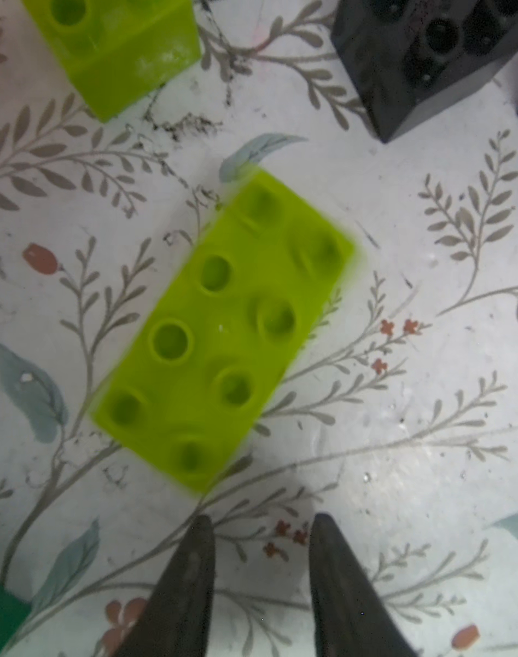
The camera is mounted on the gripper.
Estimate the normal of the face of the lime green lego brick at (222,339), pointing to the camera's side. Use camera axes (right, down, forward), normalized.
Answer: x=-0.01, y=-0.03, z=-1.00
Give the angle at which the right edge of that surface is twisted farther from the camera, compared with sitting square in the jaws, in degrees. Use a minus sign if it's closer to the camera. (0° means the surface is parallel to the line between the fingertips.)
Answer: 1
